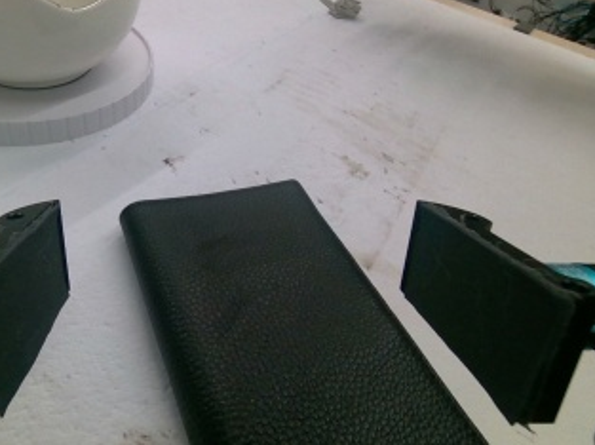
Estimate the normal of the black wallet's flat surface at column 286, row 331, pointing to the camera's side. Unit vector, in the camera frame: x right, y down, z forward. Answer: [0.30, -0.66, -0.69]
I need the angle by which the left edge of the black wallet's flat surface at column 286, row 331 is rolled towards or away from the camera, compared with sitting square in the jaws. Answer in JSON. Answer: {"direction": "towards", "degrees": 8}
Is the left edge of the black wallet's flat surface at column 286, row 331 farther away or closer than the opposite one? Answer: Closer
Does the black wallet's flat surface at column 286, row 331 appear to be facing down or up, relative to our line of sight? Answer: Up
